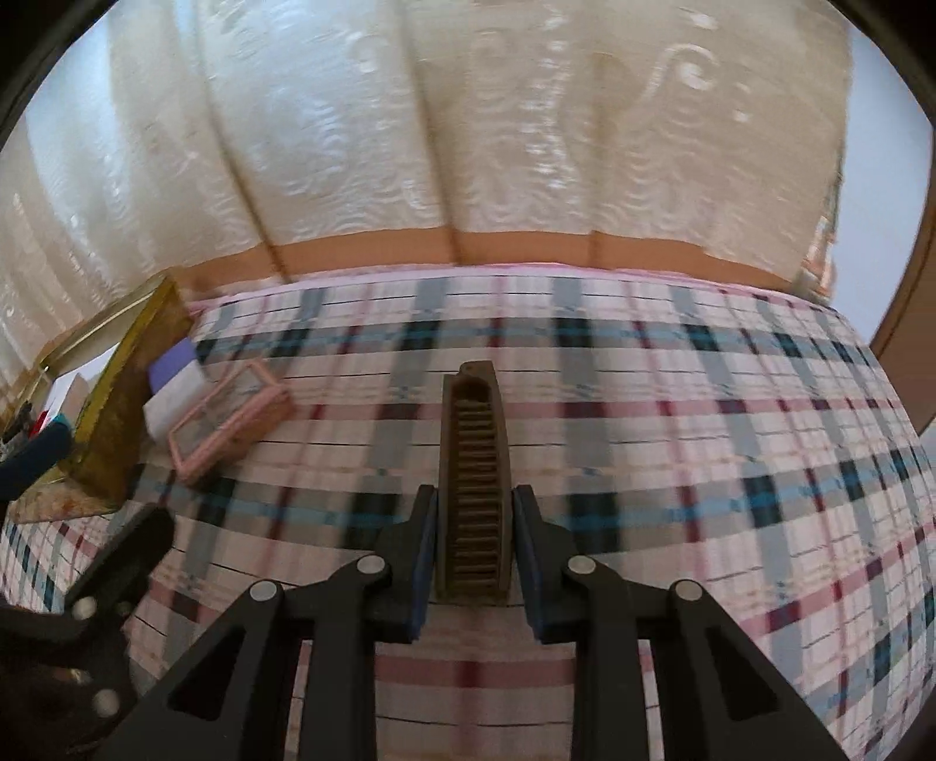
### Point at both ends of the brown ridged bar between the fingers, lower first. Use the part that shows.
(x=477, y=606) and (x=468, y=361)

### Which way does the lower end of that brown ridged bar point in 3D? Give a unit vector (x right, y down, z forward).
[0.02, 0.75, -0.66]

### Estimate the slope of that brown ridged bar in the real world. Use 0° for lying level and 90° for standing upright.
2°

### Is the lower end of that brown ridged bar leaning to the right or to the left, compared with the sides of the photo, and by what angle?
right by 2°

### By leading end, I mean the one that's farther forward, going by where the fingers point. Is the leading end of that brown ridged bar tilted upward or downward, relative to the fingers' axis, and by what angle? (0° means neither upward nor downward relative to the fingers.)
up by 38°

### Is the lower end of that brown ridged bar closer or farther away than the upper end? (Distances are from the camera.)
closer

